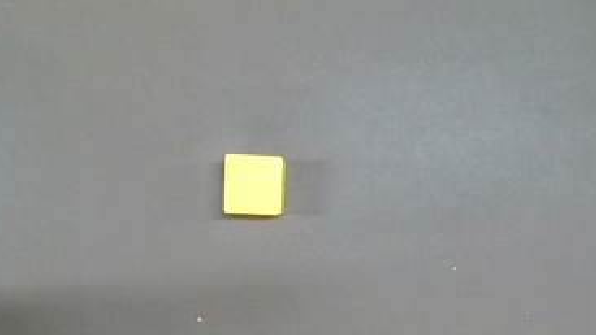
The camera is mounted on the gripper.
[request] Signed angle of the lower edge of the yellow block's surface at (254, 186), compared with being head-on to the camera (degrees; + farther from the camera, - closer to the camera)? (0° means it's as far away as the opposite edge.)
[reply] 3
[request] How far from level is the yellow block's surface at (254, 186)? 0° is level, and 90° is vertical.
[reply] 6 deg
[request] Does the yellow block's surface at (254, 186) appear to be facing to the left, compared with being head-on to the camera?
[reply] Yes
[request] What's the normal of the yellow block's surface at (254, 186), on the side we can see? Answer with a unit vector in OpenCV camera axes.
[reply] [-0.15, 0.02, -0.99]
